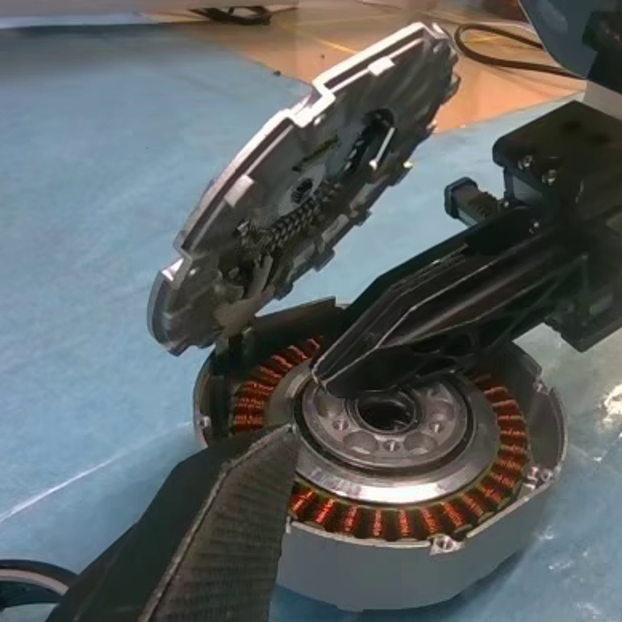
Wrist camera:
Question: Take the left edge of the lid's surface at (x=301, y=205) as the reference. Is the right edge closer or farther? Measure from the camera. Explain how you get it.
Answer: Normal (right, down, forward): (0.68, 0.66, -0.33)
Result: Farther

